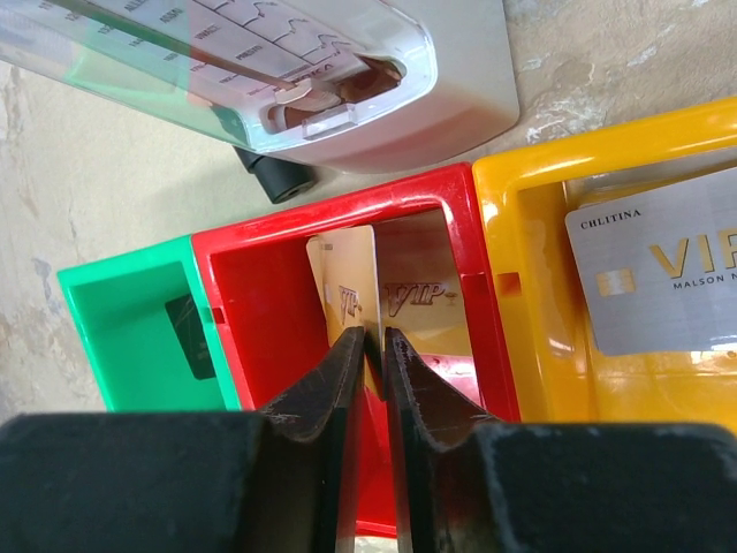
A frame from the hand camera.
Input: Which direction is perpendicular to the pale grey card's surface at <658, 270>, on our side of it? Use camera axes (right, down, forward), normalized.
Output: (-0.49, 0.26, -0.83)
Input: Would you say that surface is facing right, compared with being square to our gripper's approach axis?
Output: No.
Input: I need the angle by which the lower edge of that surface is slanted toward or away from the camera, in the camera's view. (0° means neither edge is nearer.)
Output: 14° away.
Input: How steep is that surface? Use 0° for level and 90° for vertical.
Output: 1°.
